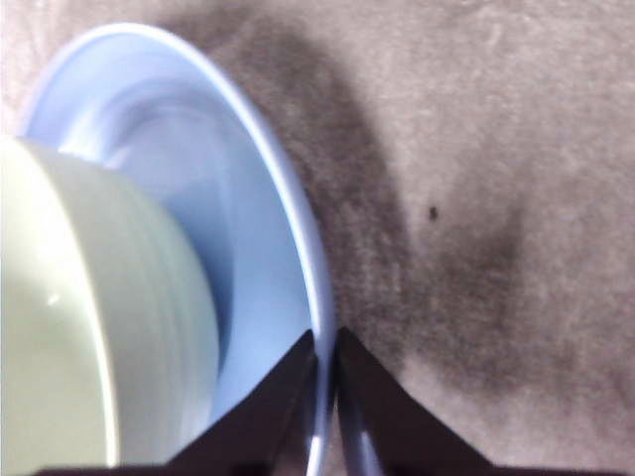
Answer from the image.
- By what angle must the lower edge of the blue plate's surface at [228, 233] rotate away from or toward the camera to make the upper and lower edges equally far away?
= Turn it toward the camera by 7 deg.
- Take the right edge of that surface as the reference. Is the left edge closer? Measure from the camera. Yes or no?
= No.
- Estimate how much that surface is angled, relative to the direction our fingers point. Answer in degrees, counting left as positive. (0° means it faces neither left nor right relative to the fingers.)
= 38
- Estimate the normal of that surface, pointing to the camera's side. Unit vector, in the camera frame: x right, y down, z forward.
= (-0.62, 0.09, -0.78)
